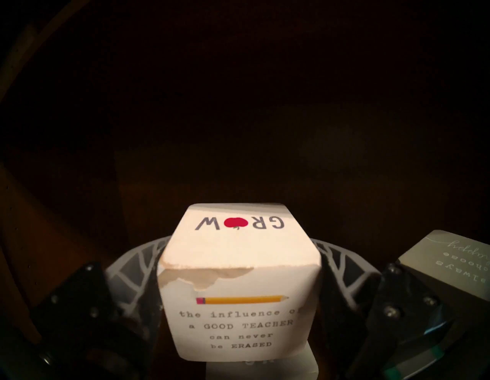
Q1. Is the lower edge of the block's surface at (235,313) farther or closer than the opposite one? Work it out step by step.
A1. Normal (right, down, forward): x=0.07, y=0.25, z=-0.97
Result: farther

